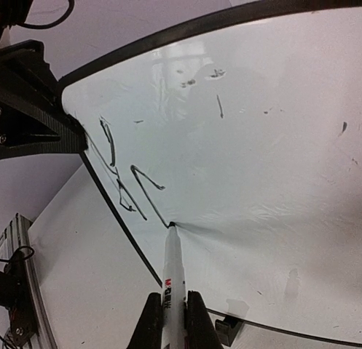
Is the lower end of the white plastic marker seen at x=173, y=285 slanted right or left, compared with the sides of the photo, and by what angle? 1° right
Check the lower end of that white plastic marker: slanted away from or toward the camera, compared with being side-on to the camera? toward
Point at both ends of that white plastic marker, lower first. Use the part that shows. x=174, y=348 and x=173, y=222
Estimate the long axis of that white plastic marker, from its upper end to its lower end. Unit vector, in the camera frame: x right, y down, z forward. x=0.03, y=0.37, z=-0.93
